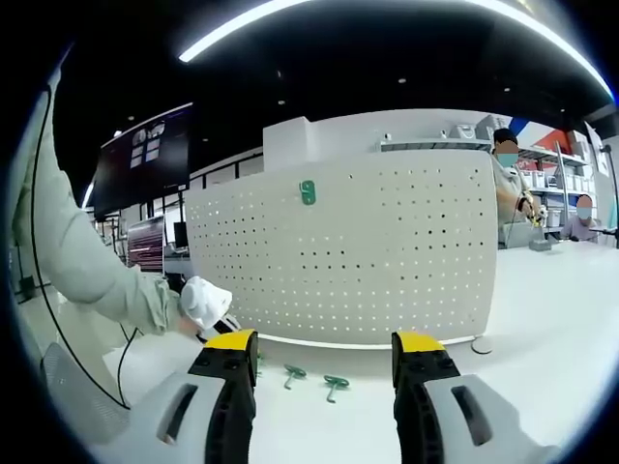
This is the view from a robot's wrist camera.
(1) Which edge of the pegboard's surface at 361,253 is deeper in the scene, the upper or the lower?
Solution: The lower edge
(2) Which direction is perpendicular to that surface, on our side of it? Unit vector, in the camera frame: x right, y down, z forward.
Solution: x=-0.34, y=0.10, z=-0.94
